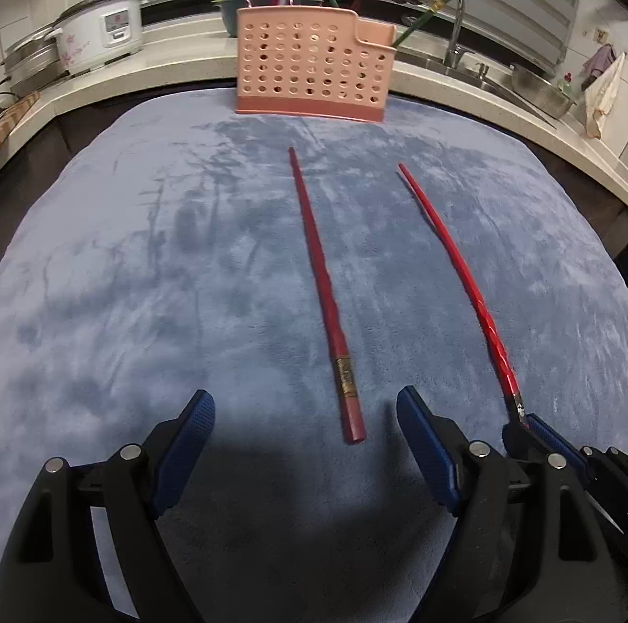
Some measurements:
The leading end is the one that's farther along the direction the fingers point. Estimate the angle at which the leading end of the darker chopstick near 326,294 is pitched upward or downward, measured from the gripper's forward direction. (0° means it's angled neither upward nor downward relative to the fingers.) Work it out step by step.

Ends: upper 289,147; lower 358,443
Axis, lower to upper (right, down, forward): (-0.16, -0.84, 0.52)
Fingers: (-0.05, -0.26, 0.96)
Result: upward by 42 degrees

